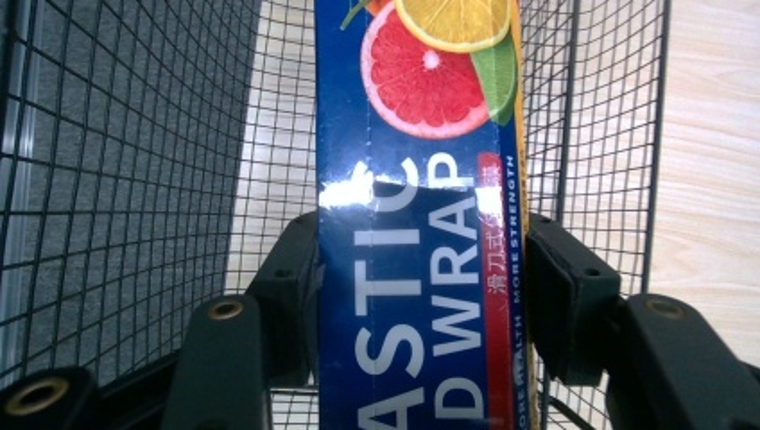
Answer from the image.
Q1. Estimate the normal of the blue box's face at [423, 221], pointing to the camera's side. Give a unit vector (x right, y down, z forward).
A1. [-0.04, -0.07, -1.00]

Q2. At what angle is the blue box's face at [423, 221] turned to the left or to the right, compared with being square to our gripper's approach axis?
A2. to the left by 3 deg

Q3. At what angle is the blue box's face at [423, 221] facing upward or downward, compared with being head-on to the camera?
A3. upward by 3 deg

